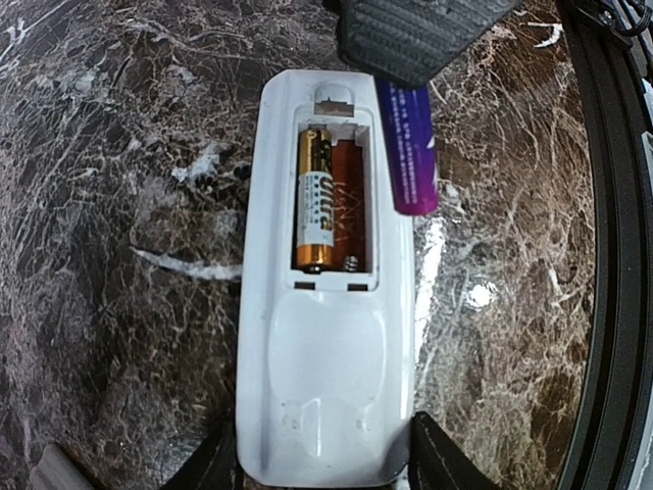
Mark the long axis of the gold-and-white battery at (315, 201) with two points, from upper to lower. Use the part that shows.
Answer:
(317, 129) and (314, 273)
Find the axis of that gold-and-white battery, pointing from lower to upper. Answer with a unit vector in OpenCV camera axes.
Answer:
[0.01, -0.96, 0.30]
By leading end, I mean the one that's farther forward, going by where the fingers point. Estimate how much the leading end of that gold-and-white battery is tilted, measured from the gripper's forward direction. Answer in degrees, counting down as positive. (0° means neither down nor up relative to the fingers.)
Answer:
-49
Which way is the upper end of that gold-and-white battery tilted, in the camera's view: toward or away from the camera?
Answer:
away
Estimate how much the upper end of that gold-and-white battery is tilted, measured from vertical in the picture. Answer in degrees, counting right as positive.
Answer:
1
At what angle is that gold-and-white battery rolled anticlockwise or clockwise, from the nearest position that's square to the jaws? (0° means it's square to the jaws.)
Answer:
clockwise by 3°
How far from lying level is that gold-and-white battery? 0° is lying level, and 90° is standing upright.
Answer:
2°
